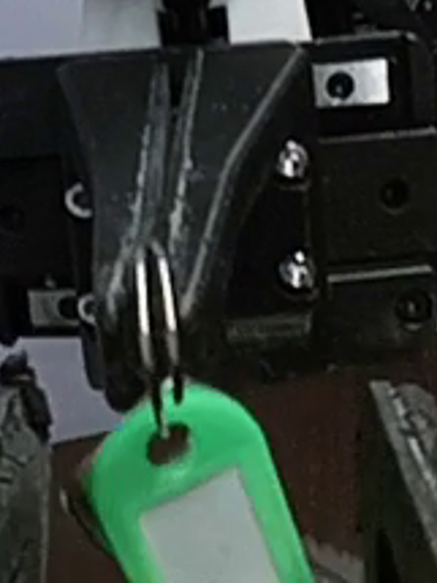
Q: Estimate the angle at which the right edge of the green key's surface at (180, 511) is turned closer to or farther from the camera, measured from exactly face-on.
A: closer to the camera by 6°
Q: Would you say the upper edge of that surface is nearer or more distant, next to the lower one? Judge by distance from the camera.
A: nearer
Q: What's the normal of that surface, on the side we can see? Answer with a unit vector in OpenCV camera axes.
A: x=-0.05, y=0.30, z=-0.95
